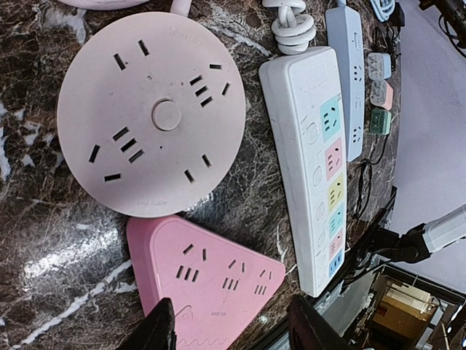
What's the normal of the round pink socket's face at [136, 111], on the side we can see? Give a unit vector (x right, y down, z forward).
(0.65, 0.24, -0.72)

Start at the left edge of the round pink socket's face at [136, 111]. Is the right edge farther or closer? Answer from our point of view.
farther

